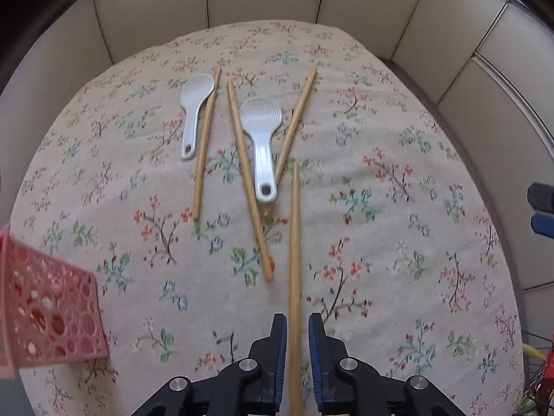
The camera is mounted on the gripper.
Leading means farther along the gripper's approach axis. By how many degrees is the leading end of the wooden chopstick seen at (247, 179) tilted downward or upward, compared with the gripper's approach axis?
up by 61°
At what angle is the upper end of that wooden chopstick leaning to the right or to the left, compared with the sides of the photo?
left by 12°
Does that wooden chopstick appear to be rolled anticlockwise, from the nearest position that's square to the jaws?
yes
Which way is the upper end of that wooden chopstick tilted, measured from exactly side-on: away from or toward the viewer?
away
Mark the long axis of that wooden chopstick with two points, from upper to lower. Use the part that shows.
(229, 79) and (271, 281)
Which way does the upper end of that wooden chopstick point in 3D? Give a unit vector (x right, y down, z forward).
[-0.23, -0.86, 0.45]
